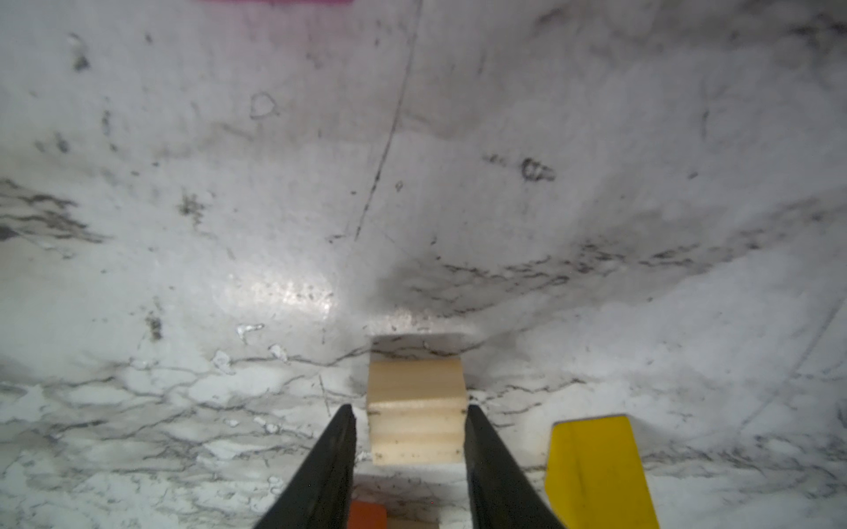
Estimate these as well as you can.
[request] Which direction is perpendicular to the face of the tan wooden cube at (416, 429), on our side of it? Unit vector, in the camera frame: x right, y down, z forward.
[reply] (0.06, 0.40, -0.92)
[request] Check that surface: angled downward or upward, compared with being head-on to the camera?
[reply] downward
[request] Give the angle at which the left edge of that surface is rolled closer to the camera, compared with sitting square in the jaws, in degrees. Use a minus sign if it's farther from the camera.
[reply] 1
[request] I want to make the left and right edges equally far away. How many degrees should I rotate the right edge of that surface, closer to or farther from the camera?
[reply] turn it closer to the camera by 3 degrees
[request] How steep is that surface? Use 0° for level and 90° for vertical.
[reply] 5 degrees
